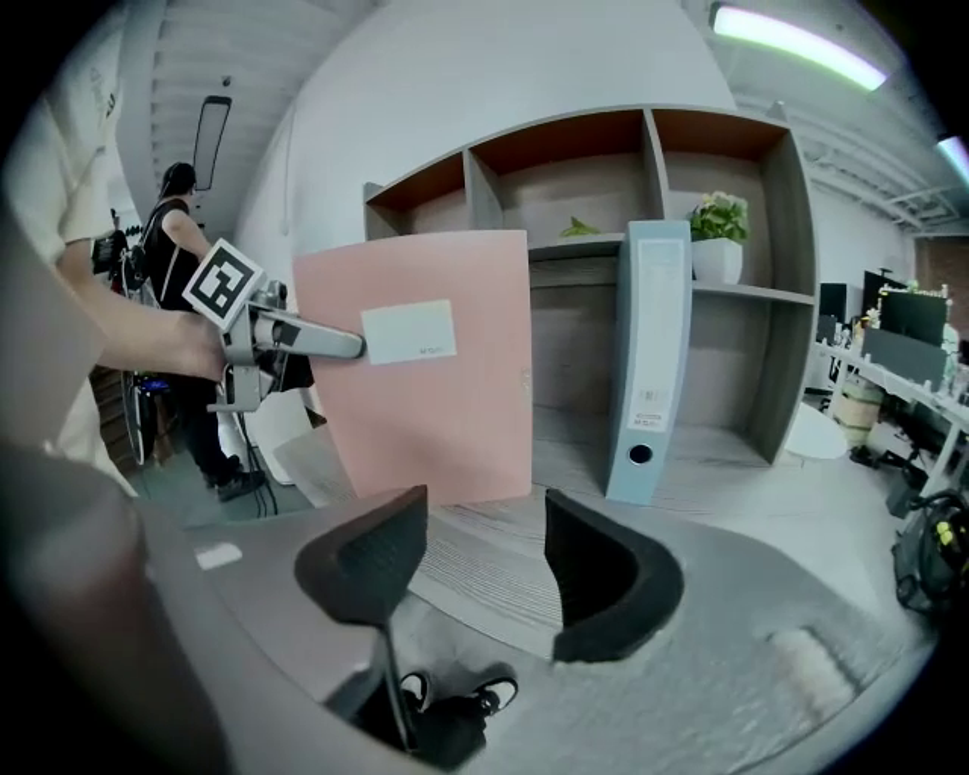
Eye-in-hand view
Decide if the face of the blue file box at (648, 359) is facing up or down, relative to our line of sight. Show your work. Normal (right, down, forward): x=-0.49, y=0.34, z=-0.80
Result: Down.
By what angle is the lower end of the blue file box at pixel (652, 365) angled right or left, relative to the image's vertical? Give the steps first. Ends: lower (619, 501); upper (657, 219)
Result: 8° left.
